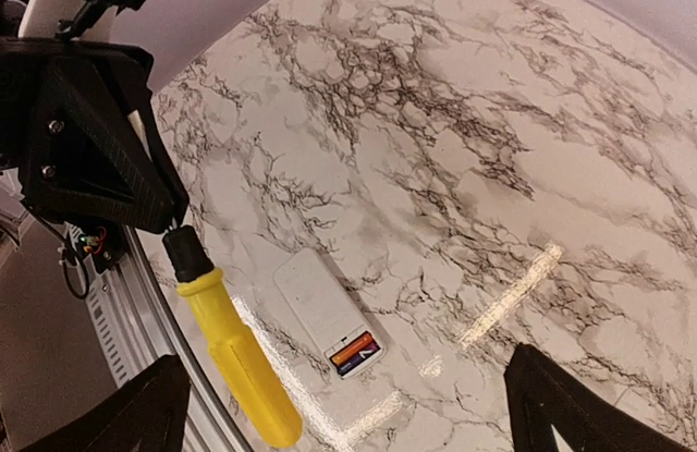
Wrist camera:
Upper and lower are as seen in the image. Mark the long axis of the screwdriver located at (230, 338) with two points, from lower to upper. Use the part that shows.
(291, 445) and (179, 226)
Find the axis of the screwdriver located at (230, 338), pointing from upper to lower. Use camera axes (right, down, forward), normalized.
(0.39, 0.92, 0.11)
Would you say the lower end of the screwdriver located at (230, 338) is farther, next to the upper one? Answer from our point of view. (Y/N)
Y
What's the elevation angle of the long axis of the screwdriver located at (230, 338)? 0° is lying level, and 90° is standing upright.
30 deg
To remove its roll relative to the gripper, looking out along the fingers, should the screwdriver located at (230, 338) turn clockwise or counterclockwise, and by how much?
turn it 25 deg clockwise
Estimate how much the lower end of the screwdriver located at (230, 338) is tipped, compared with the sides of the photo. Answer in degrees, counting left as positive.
-27
